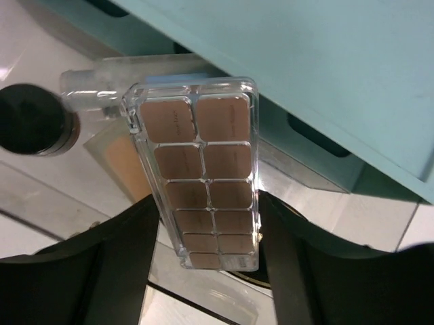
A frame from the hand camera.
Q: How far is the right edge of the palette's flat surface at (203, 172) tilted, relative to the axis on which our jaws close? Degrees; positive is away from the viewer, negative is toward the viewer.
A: -4
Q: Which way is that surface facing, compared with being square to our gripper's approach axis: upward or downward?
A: Upward
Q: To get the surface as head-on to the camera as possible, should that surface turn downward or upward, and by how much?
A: Turn it upward by 41 degrees
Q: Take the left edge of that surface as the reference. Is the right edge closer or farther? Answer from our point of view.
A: Closer
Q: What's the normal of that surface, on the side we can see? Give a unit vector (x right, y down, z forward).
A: (-0.08, 0.62, -0.78)
